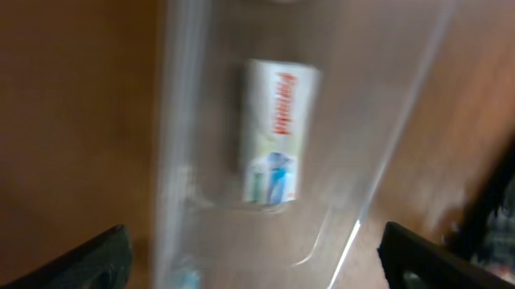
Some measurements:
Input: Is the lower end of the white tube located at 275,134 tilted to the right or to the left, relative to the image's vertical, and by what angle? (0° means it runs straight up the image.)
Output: 7° left
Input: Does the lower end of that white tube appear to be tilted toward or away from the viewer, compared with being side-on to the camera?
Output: Away
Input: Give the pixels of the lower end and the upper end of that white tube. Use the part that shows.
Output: 266,205 and 283,61
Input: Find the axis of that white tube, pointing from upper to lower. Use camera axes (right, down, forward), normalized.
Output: [-0.10, 0.96, 0.27]
